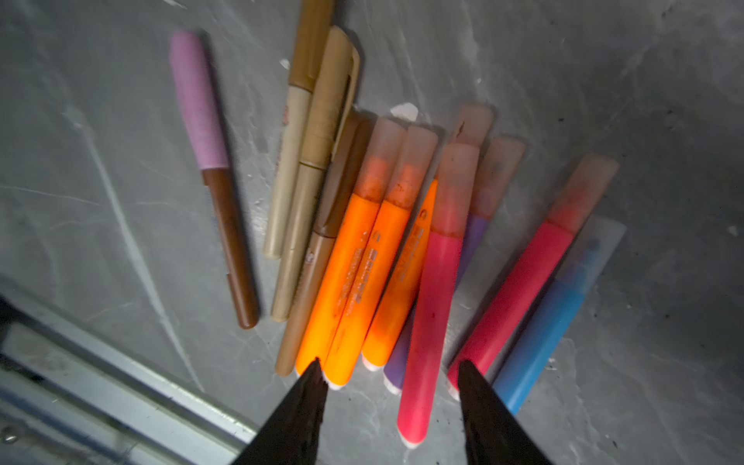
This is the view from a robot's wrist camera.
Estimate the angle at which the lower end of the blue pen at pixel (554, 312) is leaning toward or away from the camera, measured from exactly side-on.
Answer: 6° away from the camera.
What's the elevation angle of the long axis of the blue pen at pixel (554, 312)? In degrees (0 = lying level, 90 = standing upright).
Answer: 1°.
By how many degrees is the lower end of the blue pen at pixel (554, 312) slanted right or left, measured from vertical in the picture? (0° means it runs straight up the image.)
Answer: 30° left.
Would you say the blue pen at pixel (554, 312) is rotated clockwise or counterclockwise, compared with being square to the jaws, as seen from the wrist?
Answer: Clockwise.
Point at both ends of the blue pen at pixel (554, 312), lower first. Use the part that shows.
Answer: (501, 403) and (609, 218)
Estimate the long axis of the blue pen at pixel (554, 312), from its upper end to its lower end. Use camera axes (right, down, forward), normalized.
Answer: [-0.44, 0.88, 0.18]
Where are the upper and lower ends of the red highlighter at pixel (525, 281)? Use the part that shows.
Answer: (606, 157) and (451, 394)
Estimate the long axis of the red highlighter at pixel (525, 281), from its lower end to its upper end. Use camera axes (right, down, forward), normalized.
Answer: [0.49, -0.85, -0.19]
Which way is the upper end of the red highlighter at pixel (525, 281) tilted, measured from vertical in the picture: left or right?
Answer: Right.
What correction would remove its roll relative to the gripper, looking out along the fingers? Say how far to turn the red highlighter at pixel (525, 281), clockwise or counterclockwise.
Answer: Turn it 32° counterclockwise.
